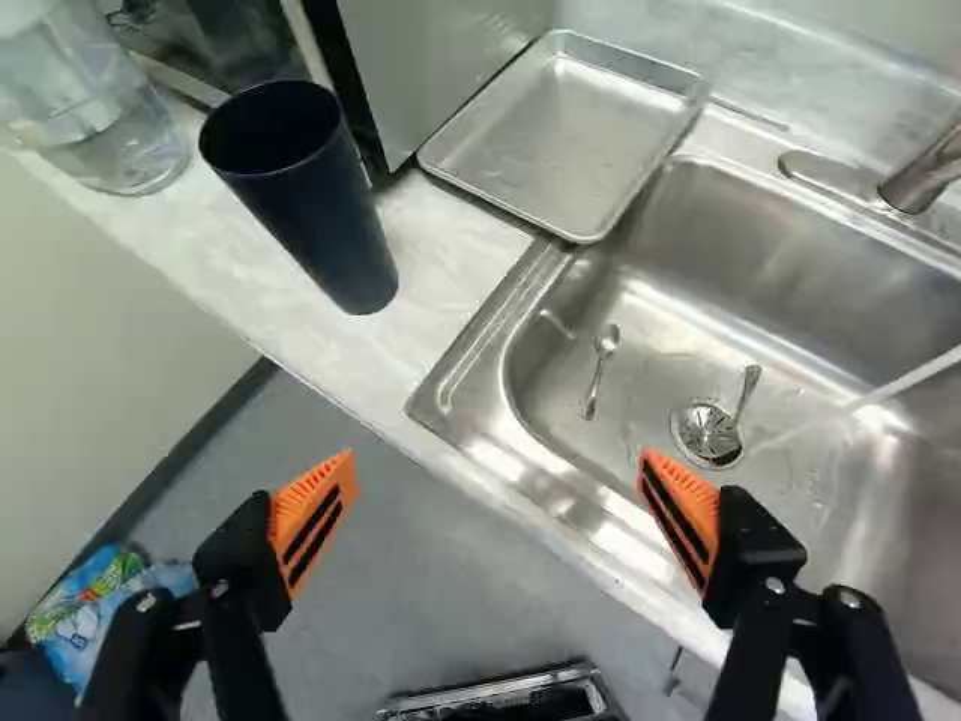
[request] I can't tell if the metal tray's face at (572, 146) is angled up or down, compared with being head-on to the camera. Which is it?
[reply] up
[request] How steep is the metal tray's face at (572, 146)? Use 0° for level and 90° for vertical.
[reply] 1 deg
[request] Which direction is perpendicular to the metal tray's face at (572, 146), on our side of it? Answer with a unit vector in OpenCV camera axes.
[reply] (-0.06, -0.41, -0.91)
